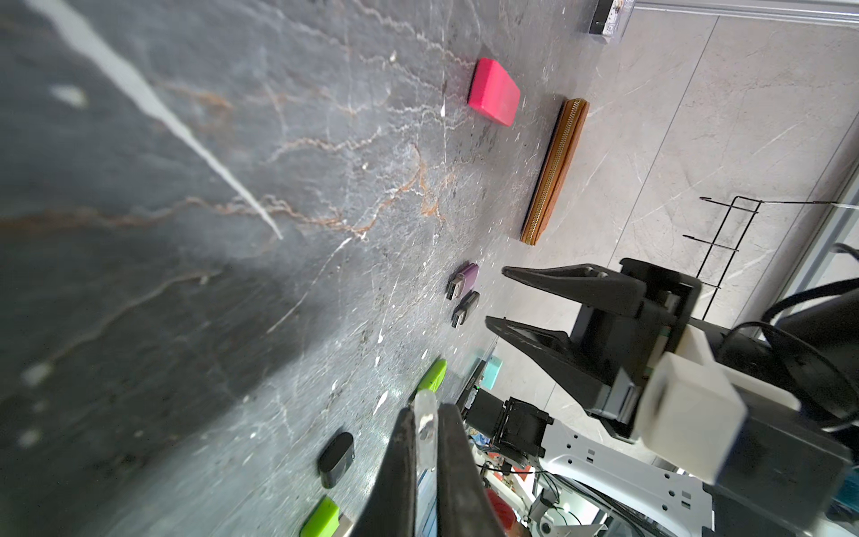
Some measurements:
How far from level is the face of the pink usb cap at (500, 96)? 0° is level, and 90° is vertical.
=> 2 deg
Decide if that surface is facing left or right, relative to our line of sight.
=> right
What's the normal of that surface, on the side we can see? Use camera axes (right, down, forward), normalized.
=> (0.84, 0.40, -0.36)
